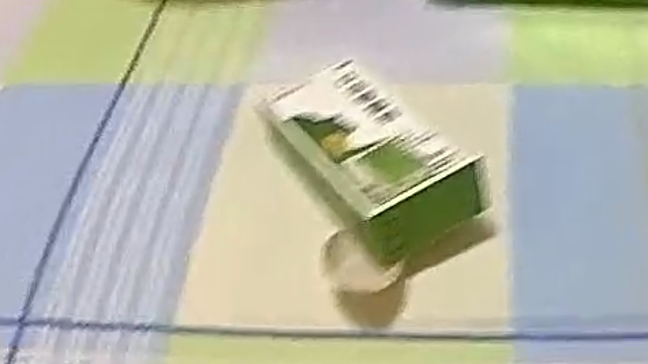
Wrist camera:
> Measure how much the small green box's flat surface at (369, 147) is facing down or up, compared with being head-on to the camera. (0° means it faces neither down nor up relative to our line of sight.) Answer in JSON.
{"direction": "up", "degrees": 50}
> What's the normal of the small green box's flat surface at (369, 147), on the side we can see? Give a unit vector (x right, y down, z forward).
[-0.23, -0.73, -0.64]
